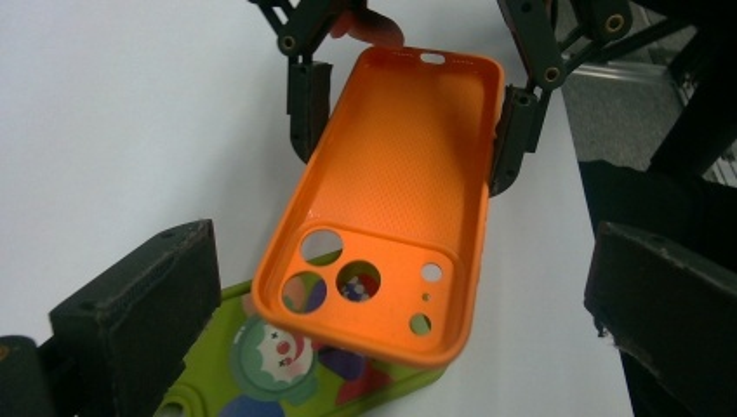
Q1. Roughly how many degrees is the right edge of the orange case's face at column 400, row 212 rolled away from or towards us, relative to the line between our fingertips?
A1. towards by 3 degrees

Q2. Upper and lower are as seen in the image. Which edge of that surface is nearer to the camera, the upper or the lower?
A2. lower

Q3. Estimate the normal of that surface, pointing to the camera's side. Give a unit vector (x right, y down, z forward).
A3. (-0.05, -0.51, -0.86)

